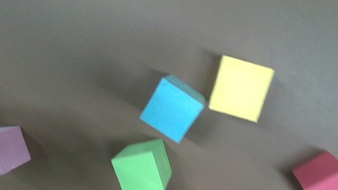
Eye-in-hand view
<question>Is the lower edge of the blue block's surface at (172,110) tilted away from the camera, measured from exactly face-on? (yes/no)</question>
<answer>yes</answer>
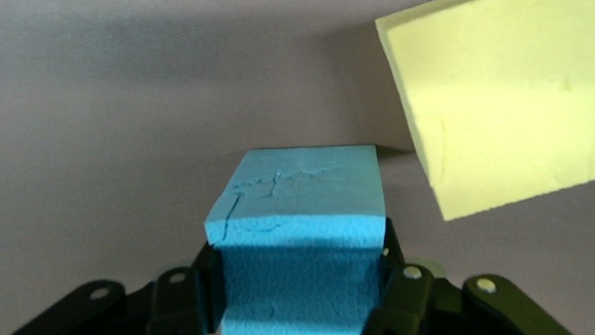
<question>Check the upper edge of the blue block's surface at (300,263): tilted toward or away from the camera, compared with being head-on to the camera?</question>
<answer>toward the camera</answer>
